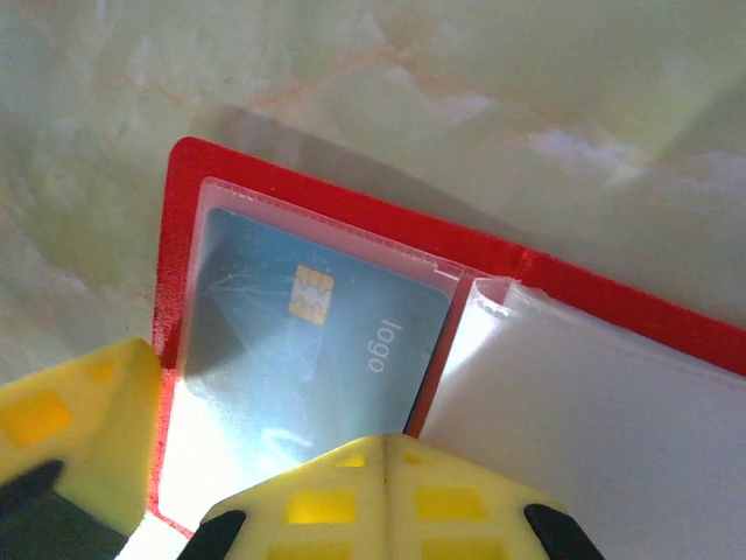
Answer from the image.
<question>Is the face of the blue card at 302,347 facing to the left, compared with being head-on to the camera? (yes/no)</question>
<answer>yes</answer>
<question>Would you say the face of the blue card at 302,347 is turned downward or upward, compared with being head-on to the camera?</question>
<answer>down</answer>
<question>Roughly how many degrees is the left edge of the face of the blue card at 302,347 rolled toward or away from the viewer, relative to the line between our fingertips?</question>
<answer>away by 23°</answer>
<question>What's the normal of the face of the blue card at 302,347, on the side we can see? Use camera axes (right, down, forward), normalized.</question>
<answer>(-0.40, 0.22, -0.89)</answer>
